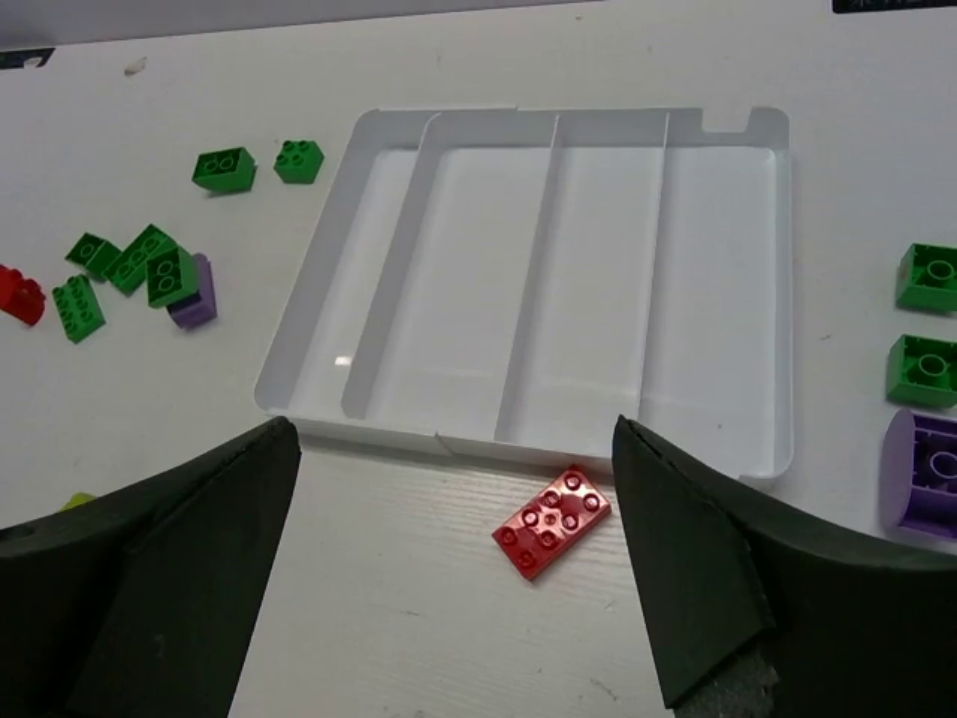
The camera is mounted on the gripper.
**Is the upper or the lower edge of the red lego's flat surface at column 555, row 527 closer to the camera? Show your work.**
Normal (right, down, forward): (-0.25, -0.43, -0.87)
Result: The lower edge.

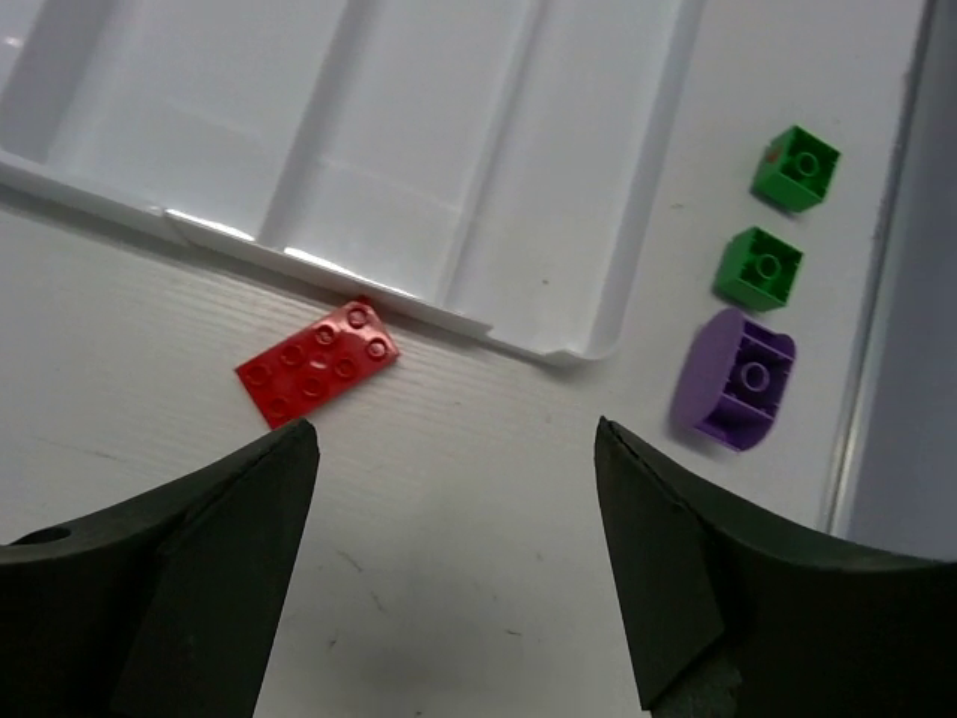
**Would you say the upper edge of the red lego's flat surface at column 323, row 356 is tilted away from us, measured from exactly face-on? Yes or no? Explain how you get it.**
Normal (right, down, forward): (0.15, -0.16, -0.98)
Result: Yes.

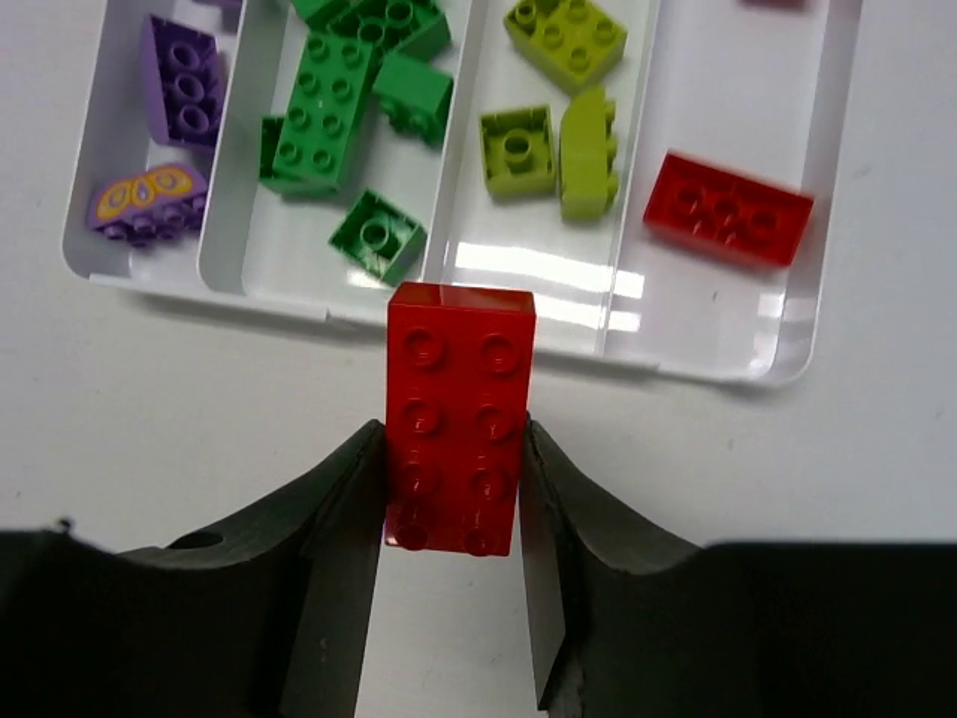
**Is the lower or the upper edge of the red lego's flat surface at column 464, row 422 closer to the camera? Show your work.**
Normal (right, down, forward): (-0.06, 0.31, -0.95)
Result: The upper edge.

